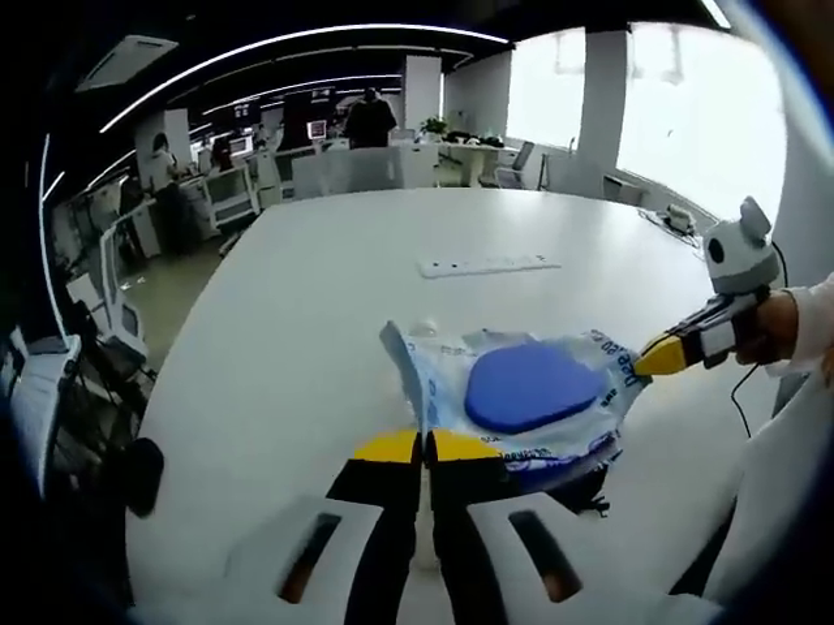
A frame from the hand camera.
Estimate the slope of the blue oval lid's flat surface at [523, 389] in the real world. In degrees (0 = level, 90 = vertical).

6°.

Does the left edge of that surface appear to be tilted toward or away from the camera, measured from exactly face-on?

Toward the camera.

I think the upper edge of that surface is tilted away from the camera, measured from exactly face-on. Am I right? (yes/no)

Yes.

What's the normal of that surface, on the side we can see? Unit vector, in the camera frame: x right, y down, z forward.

(0.09, -0.81, -0.58)

